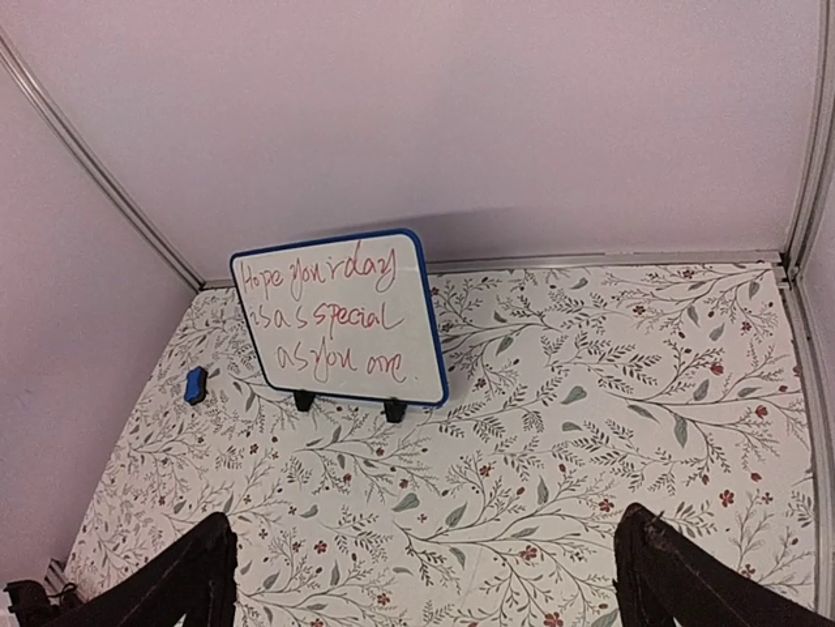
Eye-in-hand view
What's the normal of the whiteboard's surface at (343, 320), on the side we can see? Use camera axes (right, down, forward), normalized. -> (-0.42, 0.37, -0.83)
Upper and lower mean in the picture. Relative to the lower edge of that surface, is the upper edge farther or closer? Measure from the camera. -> Closer.
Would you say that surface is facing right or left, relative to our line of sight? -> Left.
